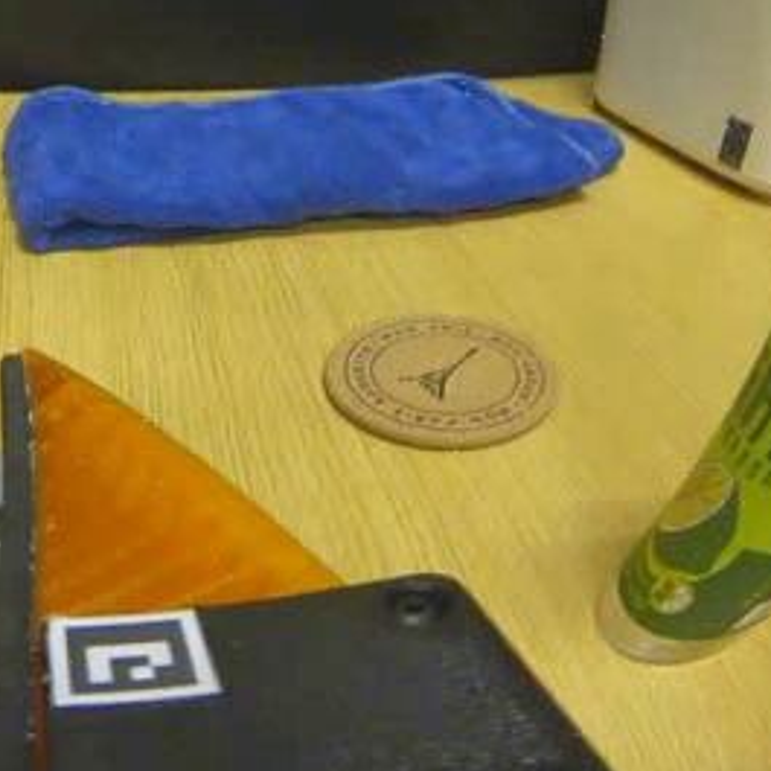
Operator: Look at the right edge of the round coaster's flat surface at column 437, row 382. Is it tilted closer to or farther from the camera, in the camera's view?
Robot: farther
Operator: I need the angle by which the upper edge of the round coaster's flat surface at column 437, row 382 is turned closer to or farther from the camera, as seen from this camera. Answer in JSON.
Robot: {"direction": "farther", "degrees": 53}
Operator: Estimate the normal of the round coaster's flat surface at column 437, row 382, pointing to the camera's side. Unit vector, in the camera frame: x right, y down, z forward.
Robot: x=0.16, y=-0.78, z=-0.61
